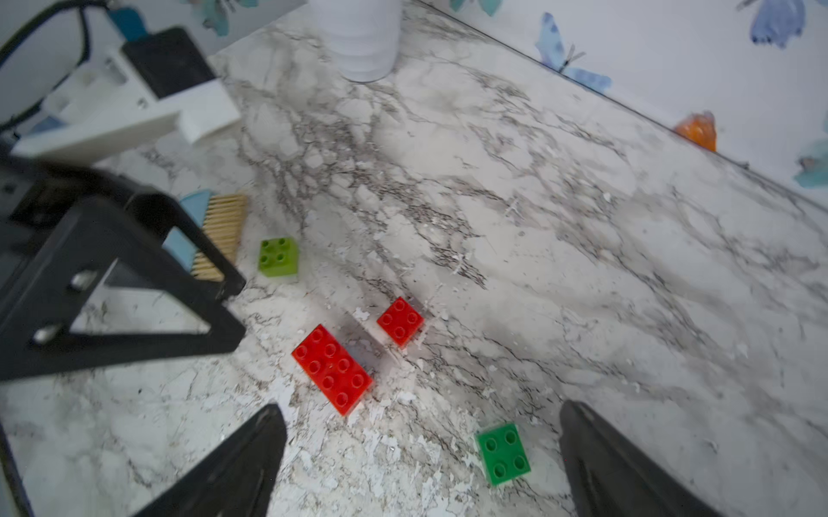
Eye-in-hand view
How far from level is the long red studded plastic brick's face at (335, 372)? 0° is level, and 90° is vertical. 4°
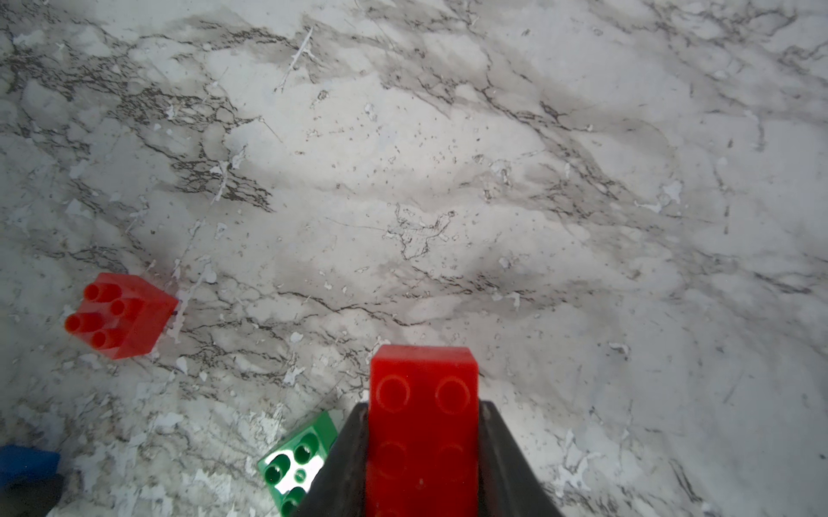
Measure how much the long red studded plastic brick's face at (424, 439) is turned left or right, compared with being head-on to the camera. 2° right
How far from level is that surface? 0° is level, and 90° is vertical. 2°
